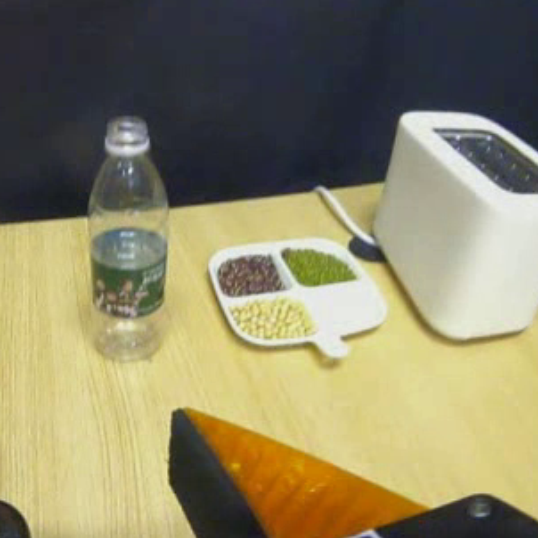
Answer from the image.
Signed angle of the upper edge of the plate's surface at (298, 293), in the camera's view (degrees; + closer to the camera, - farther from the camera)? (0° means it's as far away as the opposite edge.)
-51
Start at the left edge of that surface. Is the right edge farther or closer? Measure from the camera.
Farther.
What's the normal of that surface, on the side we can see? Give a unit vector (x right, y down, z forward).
(0.09, -0.80, -0.59)
